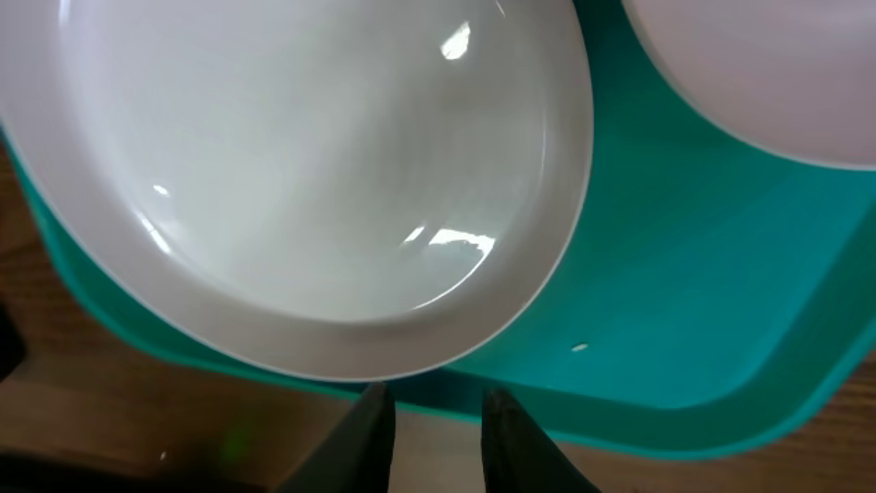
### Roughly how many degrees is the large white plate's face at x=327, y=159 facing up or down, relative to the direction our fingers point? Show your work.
Normal (right, down, forward): x=-0.16, y=0.48, z=-0.86
Fingers: x=0.01, y=-0.44, z=0.90
Result: 3 degrees down.

